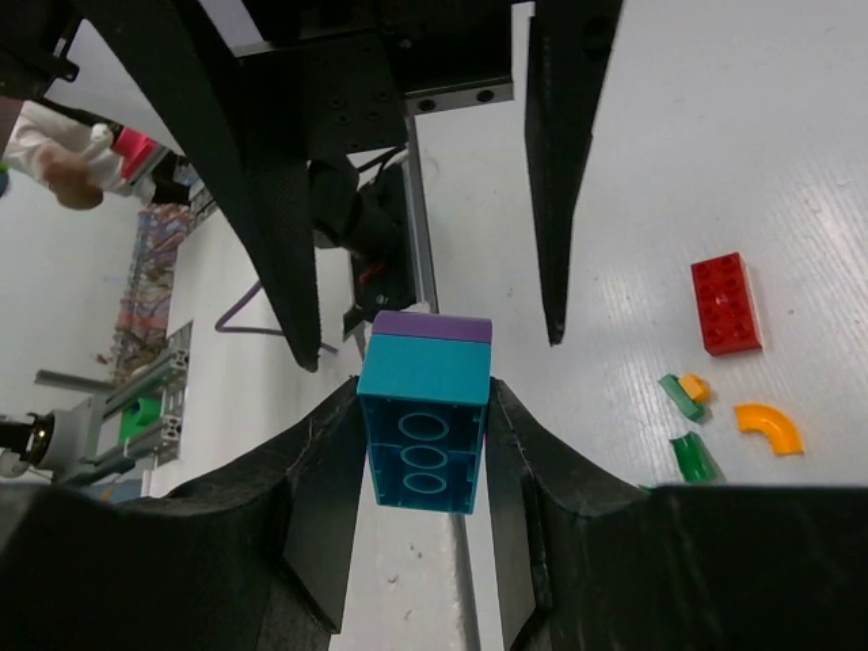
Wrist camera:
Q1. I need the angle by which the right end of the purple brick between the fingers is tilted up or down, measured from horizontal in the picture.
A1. 5° down

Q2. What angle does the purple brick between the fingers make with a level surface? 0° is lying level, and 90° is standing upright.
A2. 37°

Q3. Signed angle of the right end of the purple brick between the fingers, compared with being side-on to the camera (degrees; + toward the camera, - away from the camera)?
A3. 6

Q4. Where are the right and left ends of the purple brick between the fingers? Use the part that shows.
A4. (492, 331) and (372, 320)

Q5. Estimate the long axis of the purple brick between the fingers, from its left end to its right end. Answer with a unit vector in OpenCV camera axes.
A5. x=0.99, y=0.09, z=-0.10

